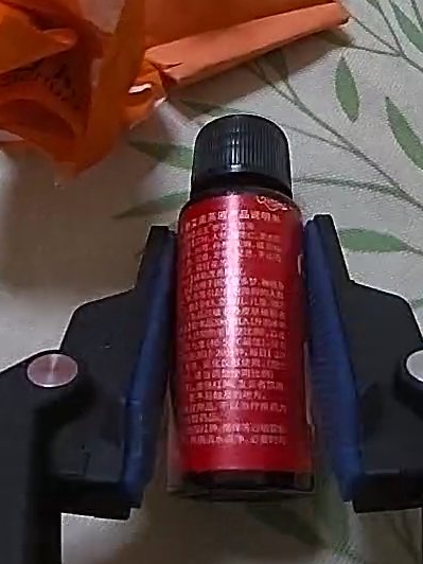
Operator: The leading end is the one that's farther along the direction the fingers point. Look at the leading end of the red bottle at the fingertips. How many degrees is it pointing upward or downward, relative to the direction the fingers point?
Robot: 34 deg up
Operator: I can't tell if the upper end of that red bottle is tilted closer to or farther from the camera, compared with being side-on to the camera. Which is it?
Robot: farther
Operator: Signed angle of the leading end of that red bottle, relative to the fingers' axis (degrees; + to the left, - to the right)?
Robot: 1
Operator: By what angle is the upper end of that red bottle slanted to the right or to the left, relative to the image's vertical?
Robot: 1 deg left
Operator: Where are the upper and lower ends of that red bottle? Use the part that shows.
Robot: (238, 115) and (244, 498)
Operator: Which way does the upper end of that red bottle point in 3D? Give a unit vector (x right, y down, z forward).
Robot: [0.01, -0.92, 0.40]
